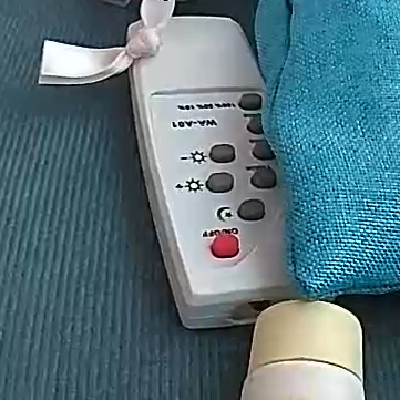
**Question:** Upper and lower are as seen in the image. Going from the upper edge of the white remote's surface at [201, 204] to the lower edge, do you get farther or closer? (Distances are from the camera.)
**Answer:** closer

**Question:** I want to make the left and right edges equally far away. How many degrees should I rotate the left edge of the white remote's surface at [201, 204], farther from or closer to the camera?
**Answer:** turn it 7 deg farther from the camera

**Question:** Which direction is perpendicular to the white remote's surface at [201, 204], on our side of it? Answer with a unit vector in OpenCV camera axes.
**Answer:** [0.10, -0.64, -0.76]

